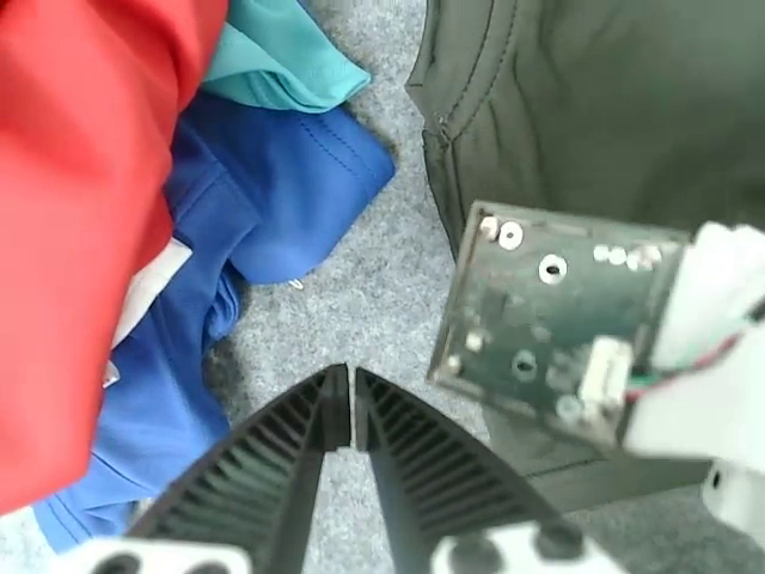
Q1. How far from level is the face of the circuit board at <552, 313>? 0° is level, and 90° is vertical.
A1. 23 degrees

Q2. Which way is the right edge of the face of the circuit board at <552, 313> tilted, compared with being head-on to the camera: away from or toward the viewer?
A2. toward the viewer

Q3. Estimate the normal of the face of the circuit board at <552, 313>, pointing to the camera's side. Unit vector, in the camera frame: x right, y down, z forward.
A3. [-0.49, -0.01, -0.87]

